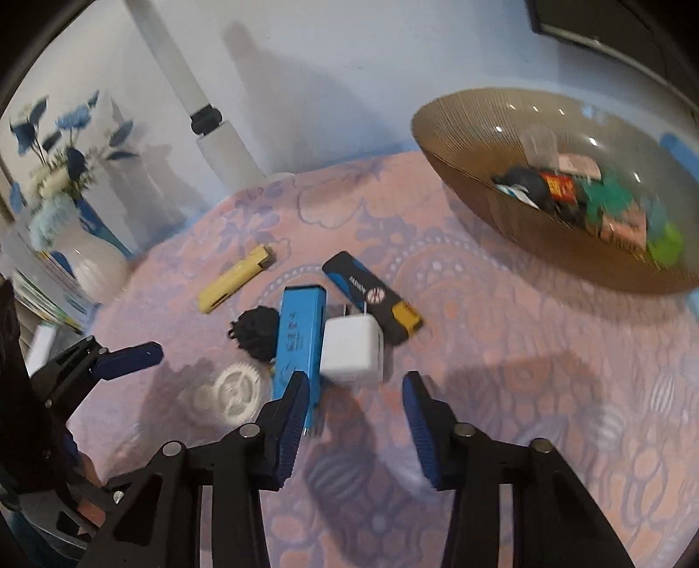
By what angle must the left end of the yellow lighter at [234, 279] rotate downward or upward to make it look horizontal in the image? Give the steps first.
Ends: left [198, 309]; right [271, 250]
Result: Turn it 39 degrees up.
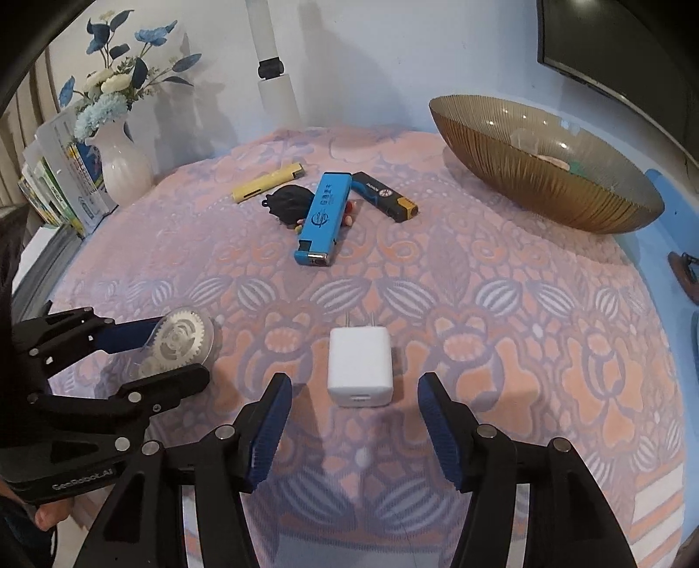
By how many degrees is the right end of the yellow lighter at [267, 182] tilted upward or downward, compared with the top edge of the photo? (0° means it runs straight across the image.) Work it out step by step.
Ends: right [302, 168]; left [233, 198]
Result: 23 degrees up.
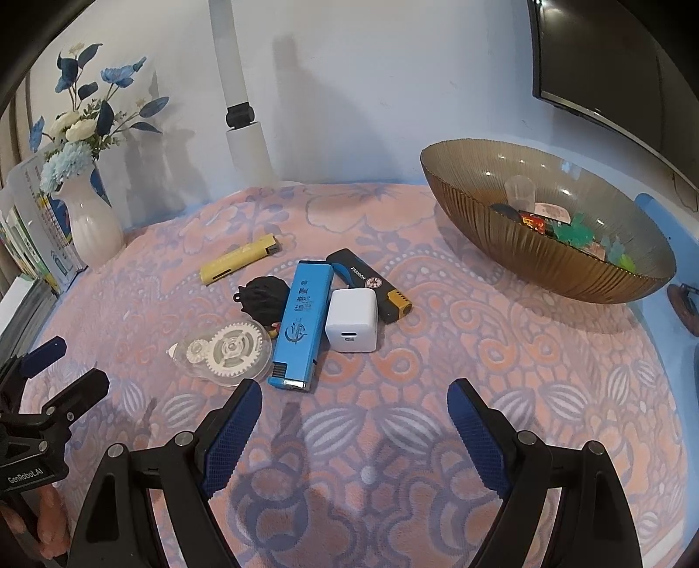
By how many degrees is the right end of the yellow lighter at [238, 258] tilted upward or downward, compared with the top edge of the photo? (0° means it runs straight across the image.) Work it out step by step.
Ends: right [278, 239]; left [200, 278]
Result: 26 degrees up.
